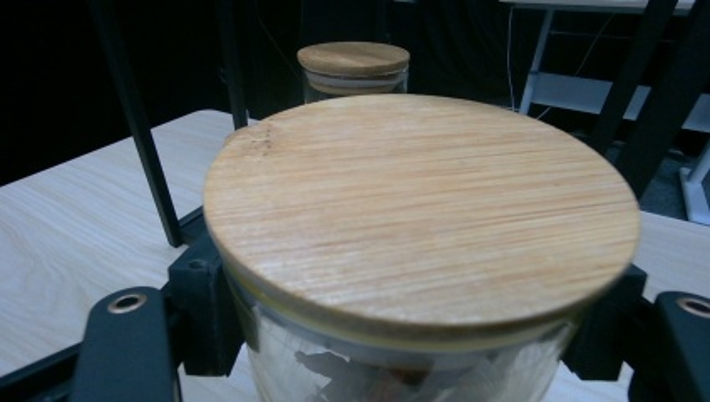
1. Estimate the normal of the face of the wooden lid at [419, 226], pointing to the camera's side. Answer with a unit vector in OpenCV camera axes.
x=0.02, y=-0.79, z=-0.62
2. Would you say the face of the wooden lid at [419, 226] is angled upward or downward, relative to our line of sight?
upward
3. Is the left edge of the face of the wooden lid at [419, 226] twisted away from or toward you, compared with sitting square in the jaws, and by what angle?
1° toward me
